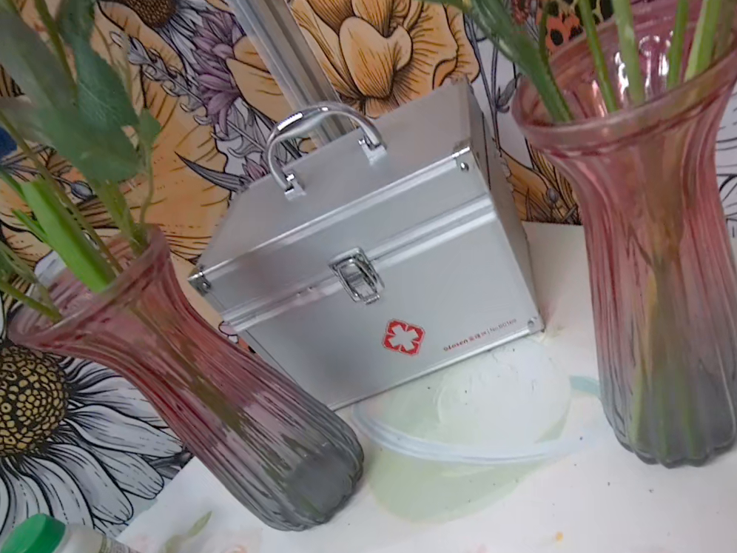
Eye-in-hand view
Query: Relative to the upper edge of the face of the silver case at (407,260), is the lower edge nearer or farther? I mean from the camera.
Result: farther
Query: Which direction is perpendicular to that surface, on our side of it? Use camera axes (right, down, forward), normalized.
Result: x=-0.11, y=0.53, z=-0.84
